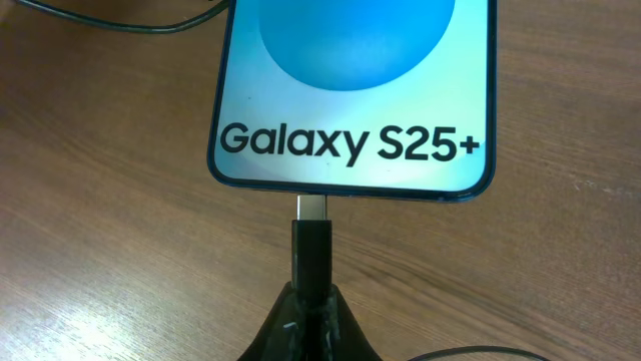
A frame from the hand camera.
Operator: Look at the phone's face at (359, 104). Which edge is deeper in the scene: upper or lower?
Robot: Upper.
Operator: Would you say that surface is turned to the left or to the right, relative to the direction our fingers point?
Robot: Left.
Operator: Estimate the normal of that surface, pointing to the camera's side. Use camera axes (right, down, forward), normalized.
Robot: (-0.21, -0.19, -0.96)
